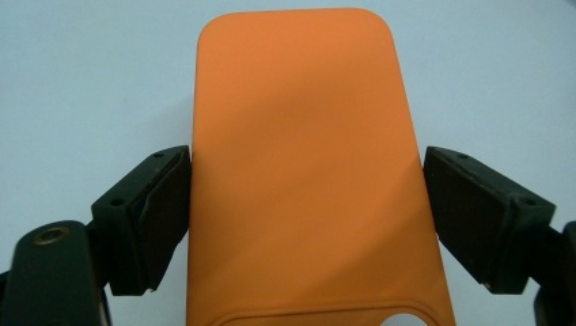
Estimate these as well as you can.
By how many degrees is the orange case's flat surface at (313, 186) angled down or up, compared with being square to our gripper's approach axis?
34° up
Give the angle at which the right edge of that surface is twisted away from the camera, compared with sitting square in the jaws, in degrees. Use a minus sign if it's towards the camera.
3
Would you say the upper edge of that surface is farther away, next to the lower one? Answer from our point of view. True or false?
True
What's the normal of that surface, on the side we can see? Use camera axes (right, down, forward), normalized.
(0.05, -0.28, -0.96)
